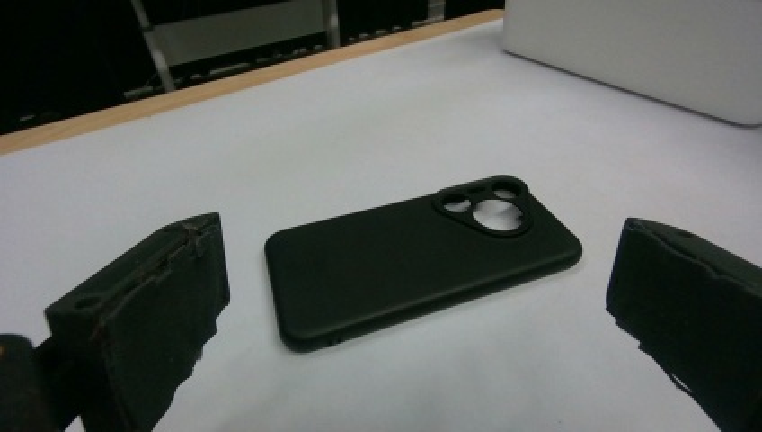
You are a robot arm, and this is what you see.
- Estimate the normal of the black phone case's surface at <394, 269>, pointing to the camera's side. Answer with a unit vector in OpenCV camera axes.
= (-0.01, -0.75, -0.66)
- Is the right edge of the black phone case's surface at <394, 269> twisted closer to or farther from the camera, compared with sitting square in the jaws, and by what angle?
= 1 degree closer to the camera
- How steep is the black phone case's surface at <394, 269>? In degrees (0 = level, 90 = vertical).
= 1 degree
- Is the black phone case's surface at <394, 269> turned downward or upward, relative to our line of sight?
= Upward
